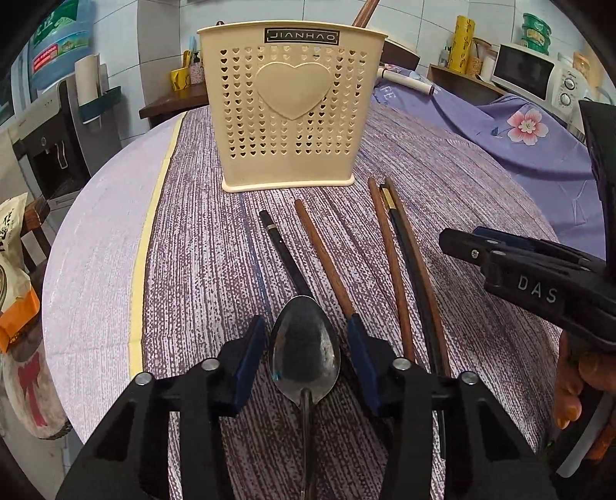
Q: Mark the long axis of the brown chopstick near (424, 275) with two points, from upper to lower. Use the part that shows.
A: (386, 177) and (448, 377)
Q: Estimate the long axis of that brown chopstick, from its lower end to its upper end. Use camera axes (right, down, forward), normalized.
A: [0.00, -0.77, 0.64]
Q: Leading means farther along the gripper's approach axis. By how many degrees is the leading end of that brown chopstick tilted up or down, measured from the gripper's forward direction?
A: Up by 37°
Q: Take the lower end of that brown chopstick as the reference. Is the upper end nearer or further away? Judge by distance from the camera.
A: Further away
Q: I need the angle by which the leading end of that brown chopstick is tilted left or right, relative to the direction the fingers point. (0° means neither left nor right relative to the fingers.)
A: 0°
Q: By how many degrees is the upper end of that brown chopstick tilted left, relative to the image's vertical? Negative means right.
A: 17
